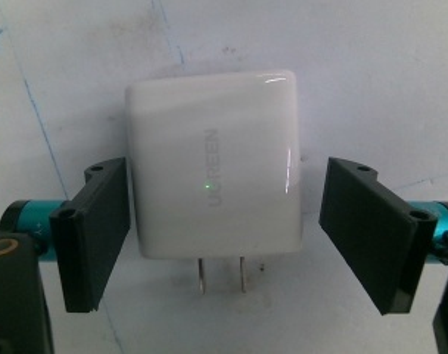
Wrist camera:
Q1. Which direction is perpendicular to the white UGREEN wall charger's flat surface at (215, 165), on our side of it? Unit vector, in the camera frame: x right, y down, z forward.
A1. (0.02, 0.10, -1.00)

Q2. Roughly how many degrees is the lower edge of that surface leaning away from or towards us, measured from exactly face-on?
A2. Away from us by 4 deg

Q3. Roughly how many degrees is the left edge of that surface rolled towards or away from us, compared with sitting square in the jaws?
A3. Away from us by 4 deg

